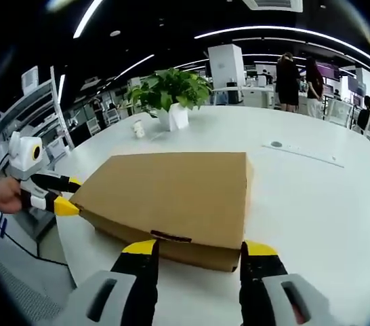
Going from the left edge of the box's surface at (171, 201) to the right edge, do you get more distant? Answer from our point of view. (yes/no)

no

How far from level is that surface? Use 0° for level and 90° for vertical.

1°

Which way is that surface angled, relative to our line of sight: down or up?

up

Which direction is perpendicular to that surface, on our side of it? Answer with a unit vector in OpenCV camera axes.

[-0.22, -0.84, -0.50]

